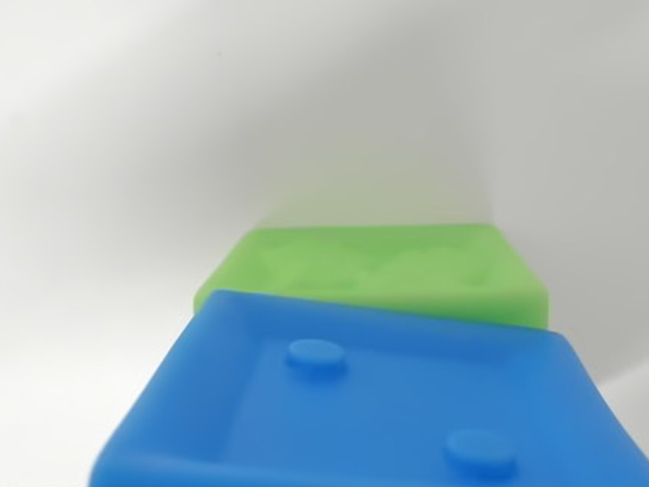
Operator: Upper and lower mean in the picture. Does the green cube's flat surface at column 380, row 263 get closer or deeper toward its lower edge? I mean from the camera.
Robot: closer
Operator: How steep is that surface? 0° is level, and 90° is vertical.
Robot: 89 deg
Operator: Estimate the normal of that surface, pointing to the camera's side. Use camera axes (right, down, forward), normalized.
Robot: [-0.05, -0.97, -0.22]
